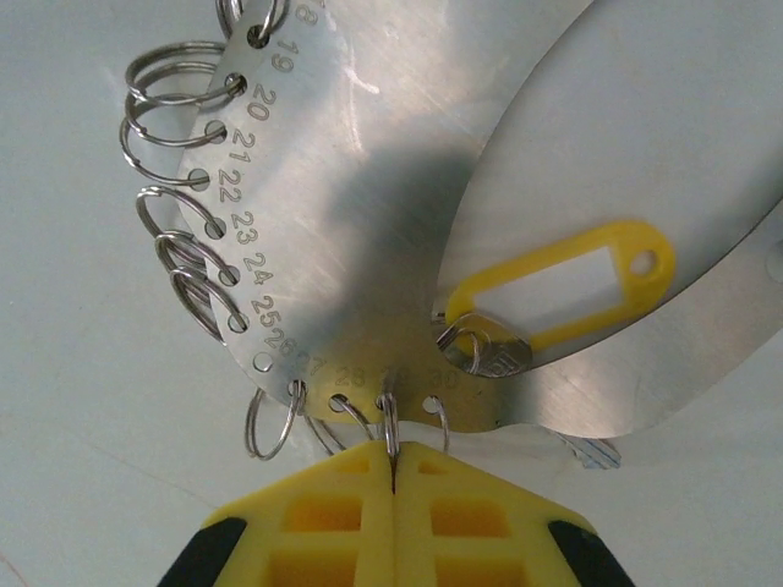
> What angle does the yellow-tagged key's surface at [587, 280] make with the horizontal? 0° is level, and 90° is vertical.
1 degree
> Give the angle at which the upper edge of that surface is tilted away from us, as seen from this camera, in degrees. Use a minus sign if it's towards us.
-12
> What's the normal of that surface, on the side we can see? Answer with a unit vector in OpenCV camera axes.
x=-0.09, y=0.22, z=-0.97
